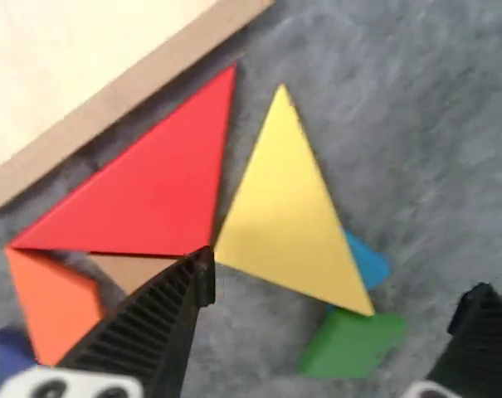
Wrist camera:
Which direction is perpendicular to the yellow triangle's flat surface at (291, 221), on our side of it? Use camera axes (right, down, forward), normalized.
(0.14, 0.30, -0.94)

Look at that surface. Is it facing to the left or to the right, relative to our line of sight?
Right

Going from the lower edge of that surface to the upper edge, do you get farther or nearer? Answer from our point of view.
Nearer

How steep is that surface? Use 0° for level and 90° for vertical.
4 deg

